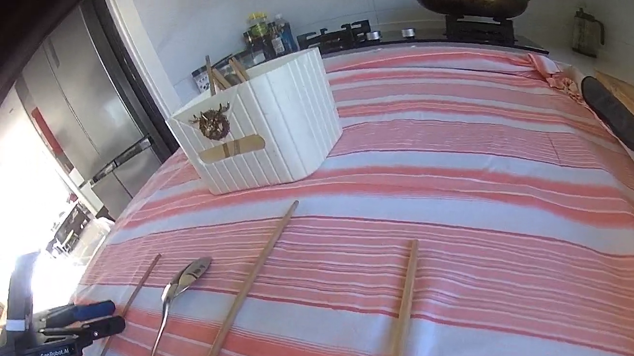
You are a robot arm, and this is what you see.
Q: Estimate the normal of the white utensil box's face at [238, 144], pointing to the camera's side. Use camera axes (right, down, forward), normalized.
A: (-0.34, 0.59, -0.73)
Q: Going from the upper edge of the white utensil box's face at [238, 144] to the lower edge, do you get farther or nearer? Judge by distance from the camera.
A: Farther.
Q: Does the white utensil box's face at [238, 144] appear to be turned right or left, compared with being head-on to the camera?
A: Left.
